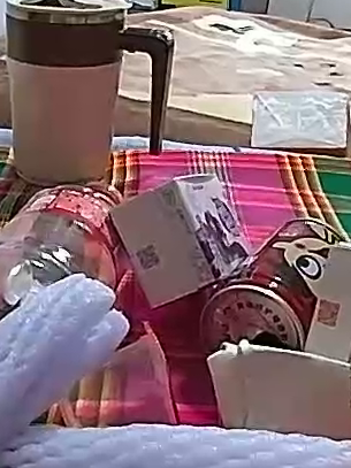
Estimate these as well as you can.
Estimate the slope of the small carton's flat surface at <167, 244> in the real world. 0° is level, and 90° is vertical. 72°
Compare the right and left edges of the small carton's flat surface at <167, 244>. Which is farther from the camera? the left edge
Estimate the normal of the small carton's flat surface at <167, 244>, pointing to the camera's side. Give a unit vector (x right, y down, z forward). [-0.31, 0.04, -0.95]
